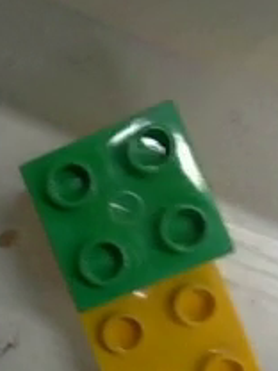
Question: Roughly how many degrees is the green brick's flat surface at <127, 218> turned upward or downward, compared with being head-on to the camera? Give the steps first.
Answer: Normal (right, down, forward): [0.12, -0.13, -0.98]
Result: 5° upward

